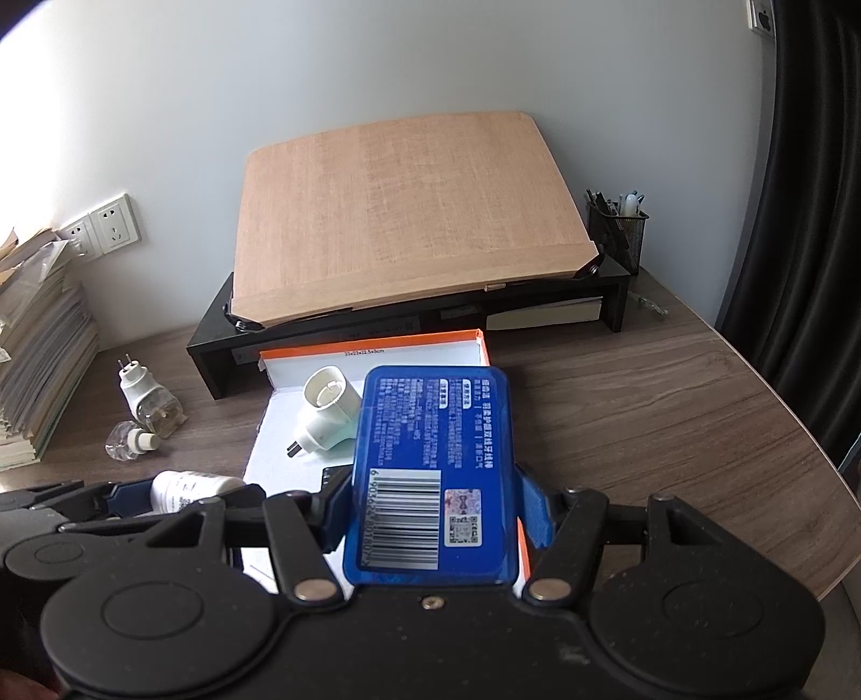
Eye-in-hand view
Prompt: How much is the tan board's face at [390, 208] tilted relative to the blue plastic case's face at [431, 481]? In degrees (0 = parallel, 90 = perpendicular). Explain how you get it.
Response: Normal (right, down, forward): x=0.00, y=-0.32, z=-0.95
Other normal: x=-0.04, y=-0.64, z=-0.77
Result: 21 deg

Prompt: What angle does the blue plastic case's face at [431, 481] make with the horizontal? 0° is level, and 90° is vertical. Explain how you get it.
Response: Normal (right, down, forward): x=-0.04, y=-0.64, z=-0.77
Up: x=-0.10, y=-0.80, z=-0.59
Result: 14 deg

